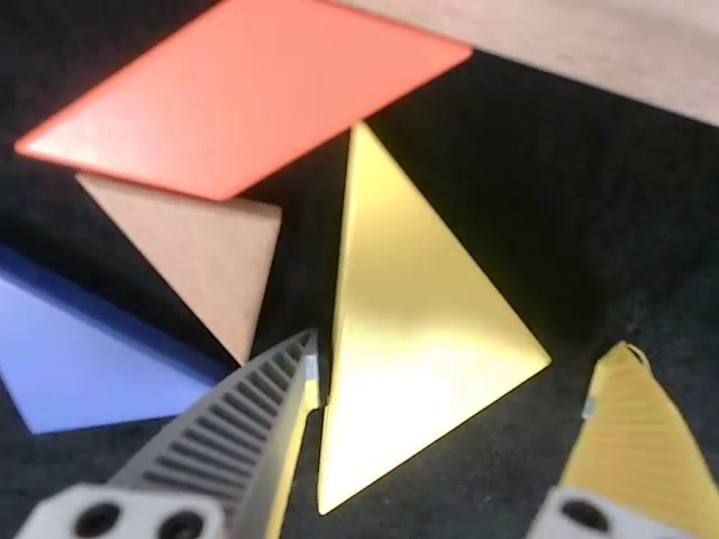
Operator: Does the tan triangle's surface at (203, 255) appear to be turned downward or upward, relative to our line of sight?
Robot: Down.
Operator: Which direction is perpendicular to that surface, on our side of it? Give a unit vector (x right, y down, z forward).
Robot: x=0.09, y=0.44, z=-0.89
